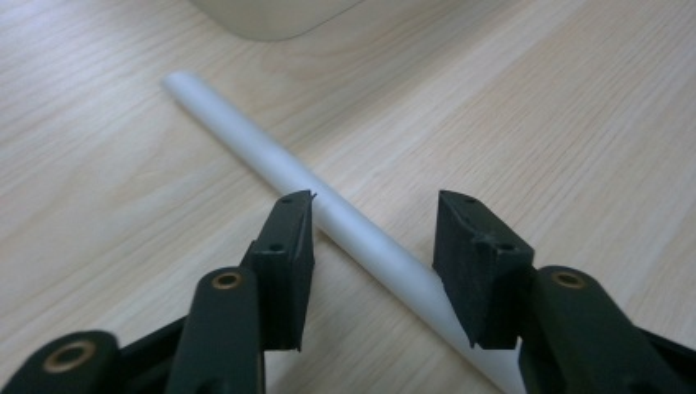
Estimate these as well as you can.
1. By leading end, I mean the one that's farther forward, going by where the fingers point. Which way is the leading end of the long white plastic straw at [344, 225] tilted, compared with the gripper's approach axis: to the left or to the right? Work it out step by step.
Ends: left [174, 70]; right [524, 389]
Axis, right to left (right, down, forward): x=-0.72, y=-0.63, z=0.29
Fingers: x=0.00, y=-0.30, z=0.95
Result: To the left
